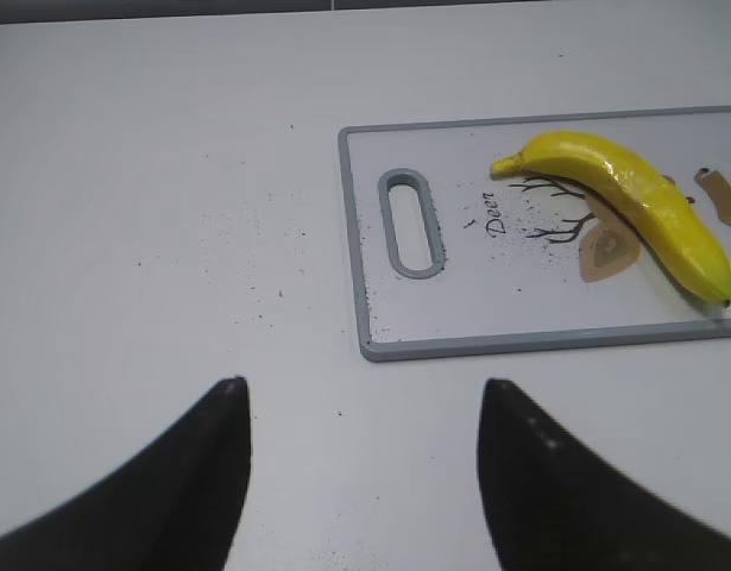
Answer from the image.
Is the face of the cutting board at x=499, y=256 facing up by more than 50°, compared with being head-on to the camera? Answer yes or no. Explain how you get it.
Normal (right, down, forward): [0.01, -0.59, -0.80]
Result: No.

